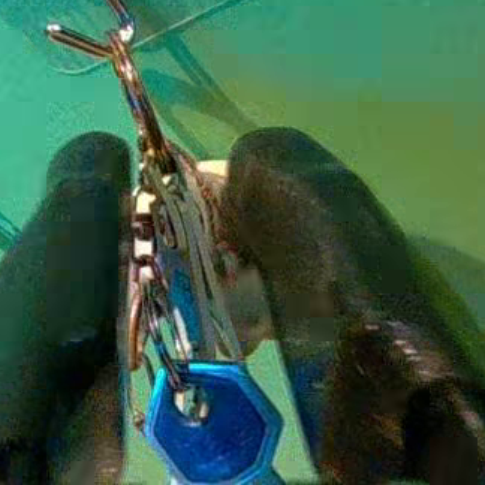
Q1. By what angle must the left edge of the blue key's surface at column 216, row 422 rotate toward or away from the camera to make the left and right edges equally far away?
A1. turn it toward the camera by 4 degrees

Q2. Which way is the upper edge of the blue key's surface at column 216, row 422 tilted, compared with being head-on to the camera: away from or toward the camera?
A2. toward the camera

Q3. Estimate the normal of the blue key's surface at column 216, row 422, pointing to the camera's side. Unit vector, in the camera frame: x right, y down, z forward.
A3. [-0.01, 0.15, -0.99]

